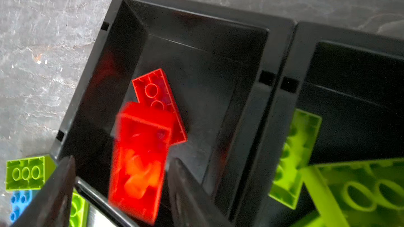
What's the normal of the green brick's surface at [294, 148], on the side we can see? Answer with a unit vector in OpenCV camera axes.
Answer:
[-0.06, 0.03, -1.00]
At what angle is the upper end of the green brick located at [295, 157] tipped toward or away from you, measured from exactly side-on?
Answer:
toward by 2 degrees
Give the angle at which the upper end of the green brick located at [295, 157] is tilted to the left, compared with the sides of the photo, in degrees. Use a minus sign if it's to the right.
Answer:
-17
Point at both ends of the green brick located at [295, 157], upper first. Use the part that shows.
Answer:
[309, 112] and [281, 203]
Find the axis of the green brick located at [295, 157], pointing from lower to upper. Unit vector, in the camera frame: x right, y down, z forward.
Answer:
[0.37, -0.93, -0.03]
